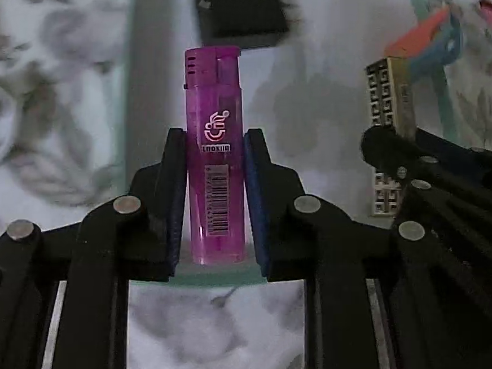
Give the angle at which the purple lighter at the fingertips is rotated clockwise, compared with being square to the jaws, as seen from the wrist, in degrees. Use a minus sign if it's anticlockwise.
-1
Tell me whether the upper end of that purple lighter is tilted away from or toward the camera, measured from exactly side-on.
Toward.
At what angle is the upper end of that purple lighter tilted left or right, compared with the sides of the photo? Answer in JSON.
{"direction": "left", "degrees": 1}
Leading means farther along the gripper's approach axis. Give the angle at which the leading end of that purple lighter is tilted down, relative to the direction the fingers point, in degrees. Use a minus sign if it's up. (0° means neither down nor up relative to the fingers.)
-65
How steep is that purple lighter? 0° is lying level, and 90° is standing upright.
14°.
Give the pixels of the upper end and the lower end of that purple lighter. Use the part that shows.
<213, 46> and <215, 264>
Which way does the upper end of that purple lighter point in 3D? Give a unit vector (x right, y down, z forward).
x=-0.01, y=-0.98, z=-0.22
